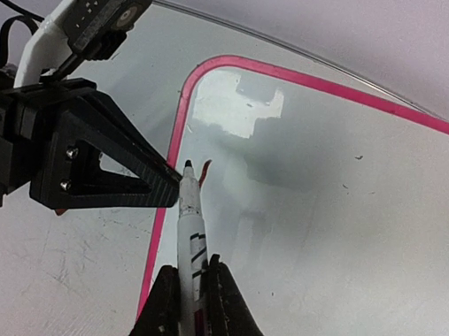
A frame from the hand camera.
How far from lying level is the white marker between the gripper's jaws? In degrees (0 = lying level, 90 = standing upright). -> 22 deg
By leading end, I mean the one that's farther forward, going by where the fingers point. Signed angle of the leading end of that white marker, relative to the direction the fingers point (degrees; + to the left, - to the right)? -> 1
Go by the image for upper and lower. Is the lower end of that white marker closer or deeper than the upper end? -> closer
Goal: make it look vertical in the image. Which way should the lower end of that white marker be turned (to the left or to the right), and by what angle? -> turn it left by 2 deg
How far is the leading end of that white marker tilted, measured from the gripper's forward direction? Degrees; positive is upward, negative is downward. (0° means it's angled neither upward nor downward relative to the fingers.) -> 3
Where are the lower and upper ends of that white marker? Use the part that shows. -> (194, 335) and (189, 160)
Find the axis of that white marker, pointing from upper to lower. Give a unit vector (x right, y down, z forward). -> [0.11, 0.61, -0.79]
